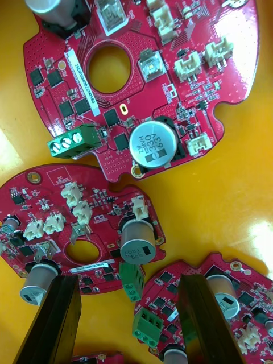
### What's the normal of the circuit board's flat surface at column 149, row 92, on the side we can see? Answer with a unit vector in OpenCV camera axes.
[-0.23, 0.23, -0.95]

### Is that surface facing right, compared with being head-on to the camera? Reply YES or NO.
NO

